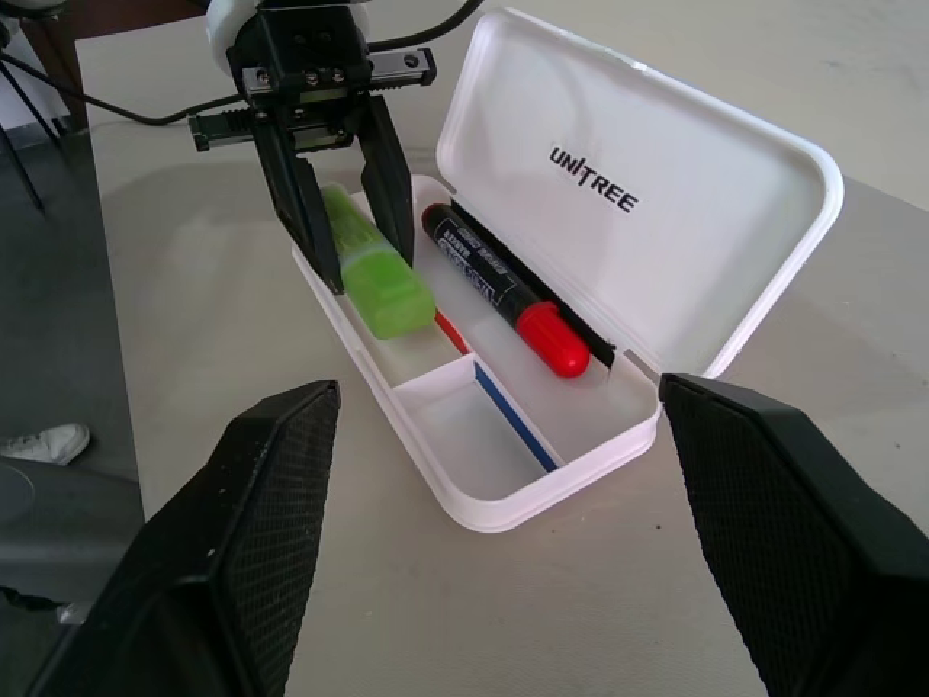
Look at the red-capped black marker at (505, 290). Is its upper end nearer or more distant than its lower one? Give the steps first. Ends: upper (425, 210); lower (583, 371)
Axis, lower to upper (right, down, forward): [-0.52, -0.63, 0.58]
Result: More distant
